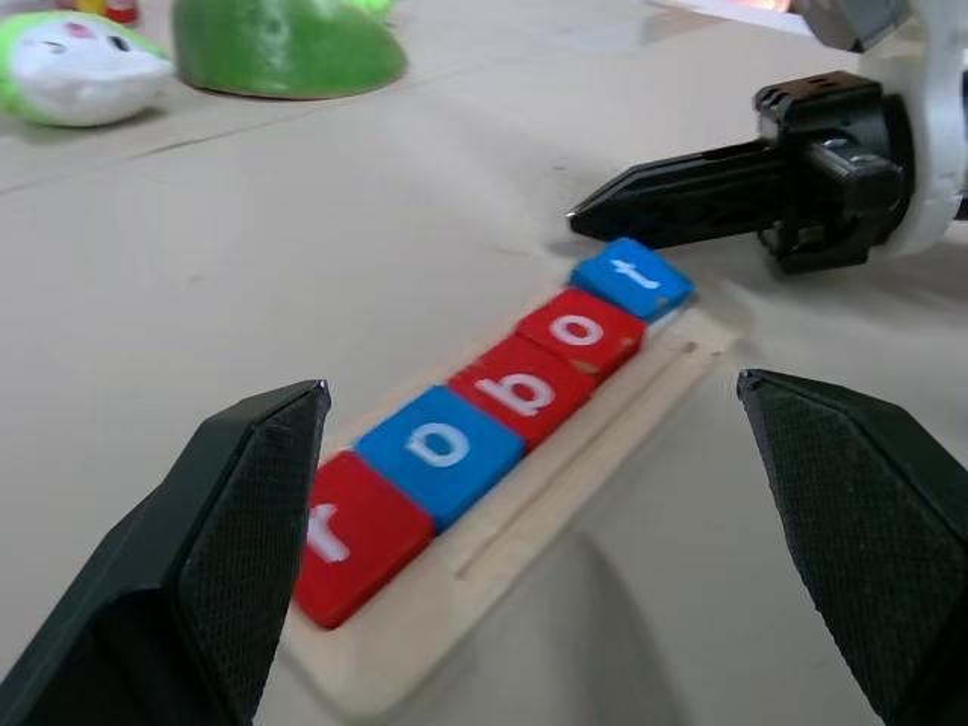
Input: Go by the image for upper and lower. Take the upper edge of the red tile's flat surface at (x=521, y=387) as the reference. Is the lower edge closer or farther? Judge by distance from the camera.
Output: closer
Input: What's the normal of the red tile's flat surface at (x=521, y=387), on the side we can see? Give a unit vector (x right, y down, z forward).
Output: x=0.07, y=-0.75, z=-0.66
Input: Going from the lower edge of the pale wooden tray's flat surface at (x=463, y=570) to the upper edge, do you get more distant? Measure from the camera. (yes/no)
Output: yes
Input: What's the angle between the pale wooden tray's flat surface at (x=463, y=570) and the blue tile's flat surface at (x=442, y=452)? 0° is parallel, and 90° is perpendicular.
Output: 5 degrees
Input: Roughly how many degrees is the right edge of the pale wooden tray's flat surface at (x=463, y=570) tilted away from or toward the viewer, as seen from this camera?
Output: 7 degrees away from the viewer
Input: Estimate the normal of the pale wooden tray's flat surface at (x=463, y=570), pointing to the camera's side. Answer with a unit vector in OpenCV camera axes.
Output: x=0.14, y=-0.67, z=-0.72
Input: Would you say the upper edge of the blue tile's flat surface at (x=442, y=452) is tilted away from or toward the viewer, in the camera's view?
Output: away from the viewer
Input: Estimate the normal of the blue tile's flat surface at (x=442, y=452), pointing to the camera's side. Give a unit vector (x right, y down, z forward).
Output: x=0.08, y=-0.72, z=-0.69
